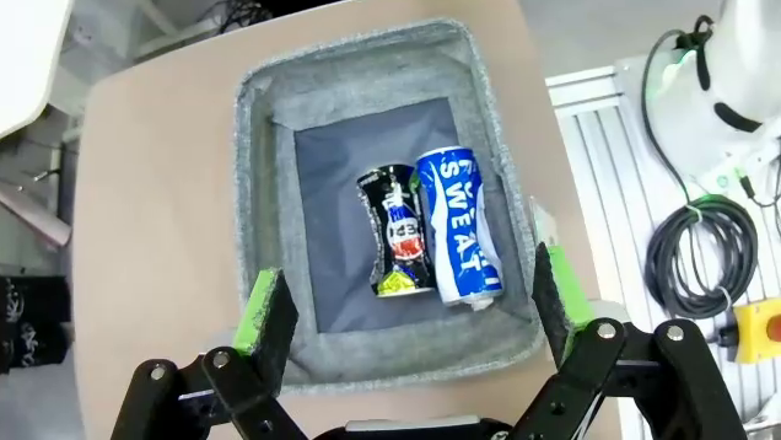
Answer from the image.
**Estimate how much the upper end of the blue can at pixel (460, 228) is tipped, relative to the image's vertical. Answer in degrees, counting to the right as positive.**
-8

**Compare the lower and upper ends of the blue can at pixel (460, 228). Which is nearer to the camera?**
The lower end.

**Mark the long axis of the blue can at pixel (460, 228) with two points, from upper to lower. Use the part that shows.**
(448, 147) and (471, 310)

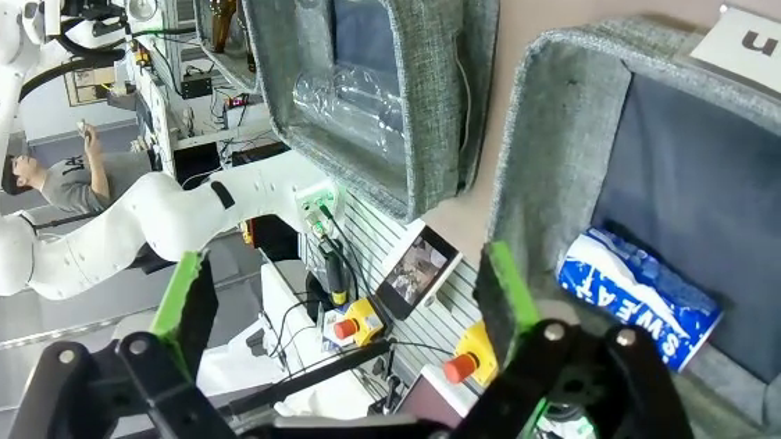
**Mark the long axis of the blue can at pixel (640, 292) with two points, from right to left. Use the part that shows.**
(707, 338) and (570, 246)

